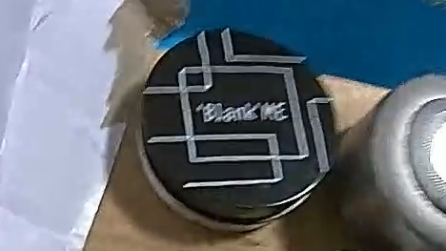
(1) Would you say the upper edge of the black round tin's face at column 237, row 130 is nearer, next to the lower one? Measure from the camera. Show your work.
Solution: Normal (right, down, forward): [0.11, -0.38, -0.92]
Result: no
